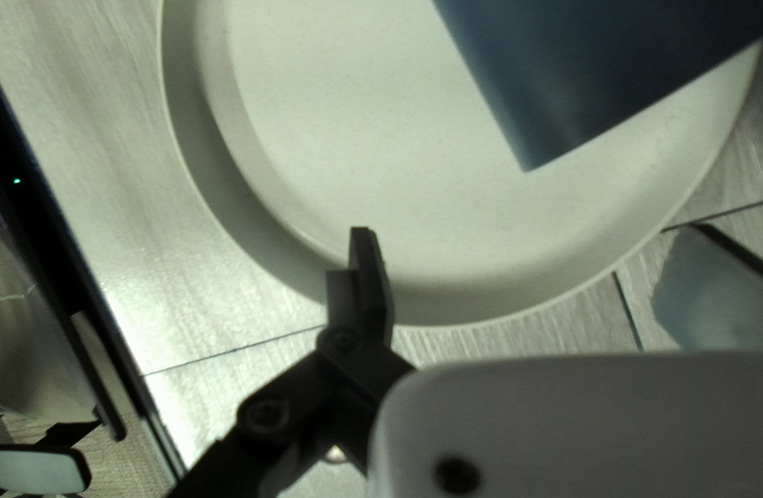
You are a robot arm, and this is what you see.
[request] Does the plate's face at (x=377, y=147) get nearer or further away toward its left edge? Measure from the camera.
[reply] Further away
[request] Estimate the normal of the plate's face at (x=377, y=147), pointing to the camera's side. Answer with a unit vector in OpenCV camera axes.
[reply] [-0.23, 0.26, -0.94]
